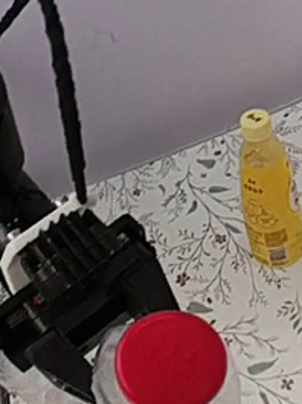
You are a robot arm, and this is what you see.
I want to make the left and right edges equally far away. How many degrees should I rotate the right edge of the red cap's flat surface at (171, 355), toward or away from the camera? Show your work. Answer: Normal (right, down, forward): [0.08, -0.39, -0.92]
Result: Turn it toward the camera by 6 degrees.
